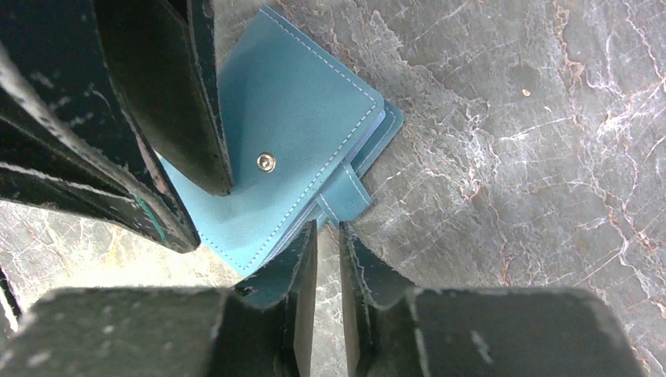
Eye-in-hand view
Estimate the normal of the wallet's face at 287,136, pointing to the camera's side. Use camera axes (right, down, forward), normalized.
x=-0.17, y=0.10, z=-0.98

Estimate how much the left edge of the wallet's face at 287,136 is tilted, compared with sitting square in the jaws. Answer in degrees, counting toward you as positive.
-10

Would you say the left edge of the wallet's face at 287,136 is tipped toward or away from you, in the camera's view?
Away.

